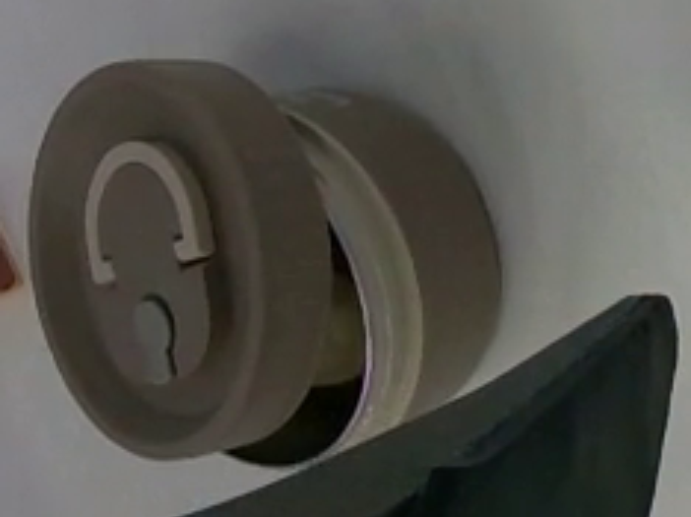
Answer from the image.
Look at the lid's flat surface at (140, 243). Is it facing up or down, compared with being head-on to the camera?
down

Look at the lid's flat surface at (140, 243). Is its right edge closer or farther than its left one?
closer

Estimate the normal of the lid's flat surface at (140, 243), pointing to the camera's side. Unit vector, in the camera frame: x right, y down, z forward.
[-0.79, 0.12, -0.61]

